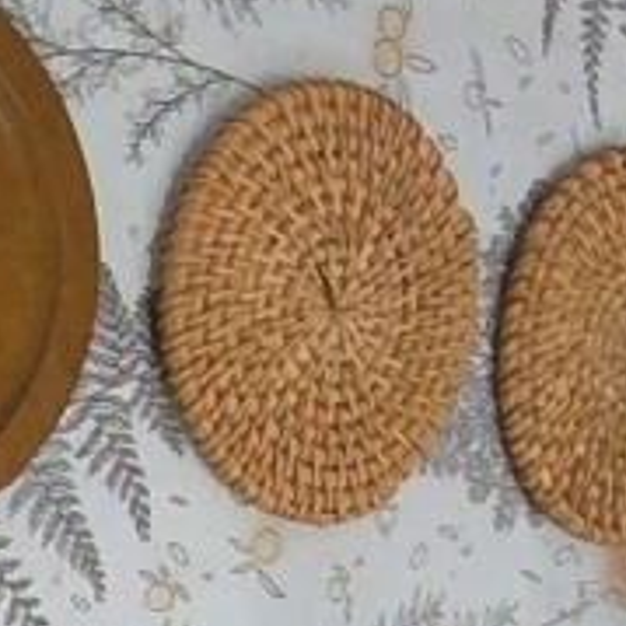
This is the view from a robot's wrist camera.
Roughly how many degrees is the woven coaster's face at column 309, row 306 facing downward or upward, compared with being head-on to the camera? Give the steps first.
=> Normal (right, down, forward): [0.71, -0.06, -0.71]
Result: 5 deg upward
